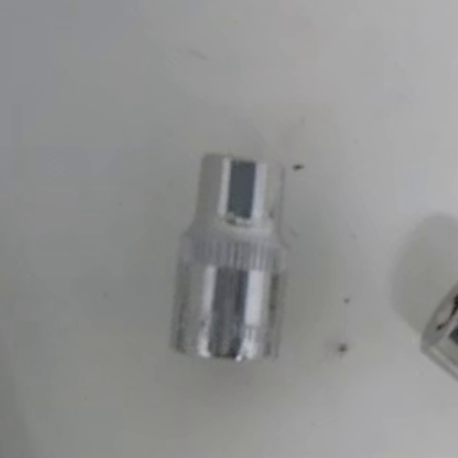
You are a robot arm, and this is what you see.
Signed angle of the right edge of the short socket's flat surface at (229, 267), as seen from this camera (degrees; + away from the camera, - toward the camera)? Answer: -1
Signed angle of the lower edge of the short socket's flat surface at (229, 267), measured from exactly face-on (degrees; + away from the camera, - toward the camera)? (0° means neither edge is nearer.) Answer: 3
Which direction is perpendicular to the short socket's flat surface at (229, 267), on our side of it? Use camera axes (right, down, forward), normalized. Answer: (-0.01, 0.01, -1.00)
